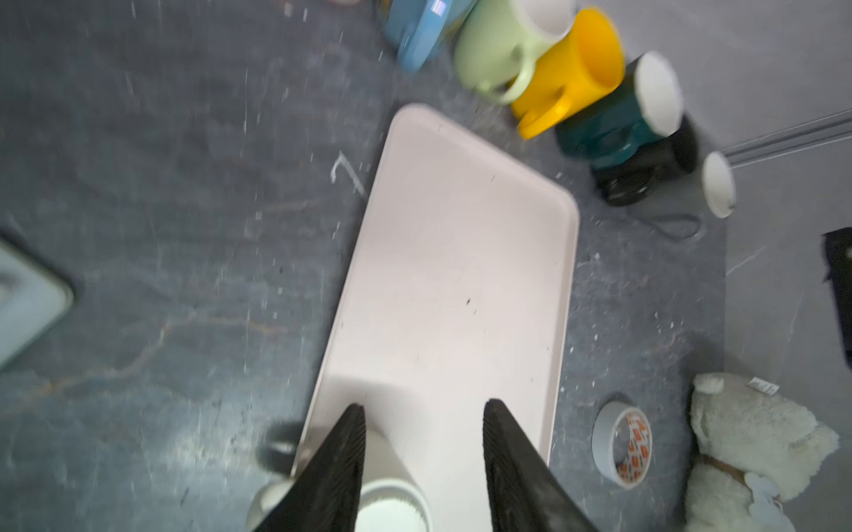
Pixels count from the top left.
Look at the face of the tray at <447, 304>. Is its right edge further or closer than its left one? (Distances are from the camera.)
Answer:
Further.
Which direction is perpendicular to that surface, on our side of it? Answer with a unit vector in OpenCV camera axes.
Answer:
(0.44, -0.06, -0.90)
